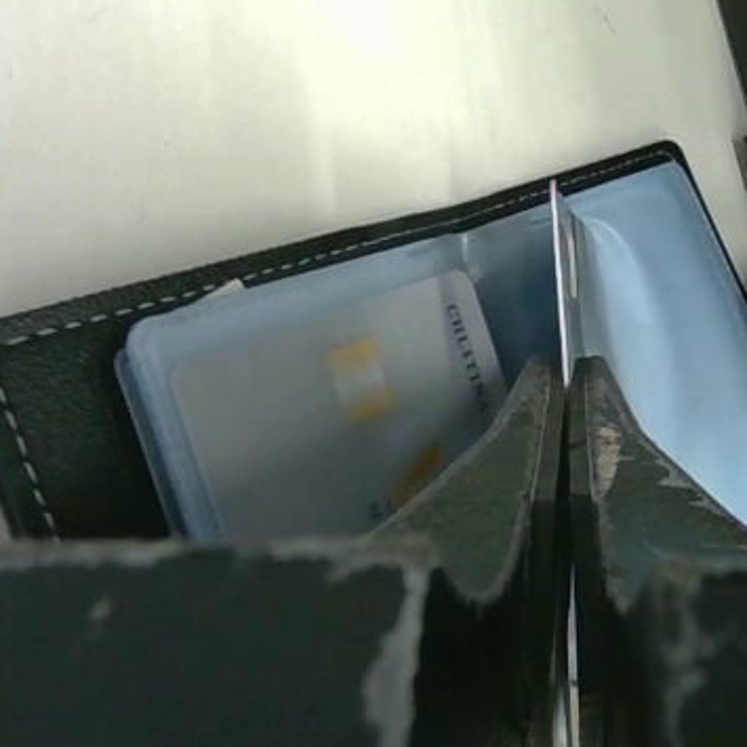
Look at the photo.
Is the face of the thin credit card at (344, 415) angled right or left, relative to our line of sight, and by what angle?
26° right

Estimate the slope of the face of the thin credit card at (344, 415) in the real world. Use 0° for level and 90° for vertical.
3°

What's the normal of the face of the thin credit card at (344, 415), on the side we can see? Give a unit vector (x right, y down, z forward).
x=0.46, y=-0.13, z=-0.88

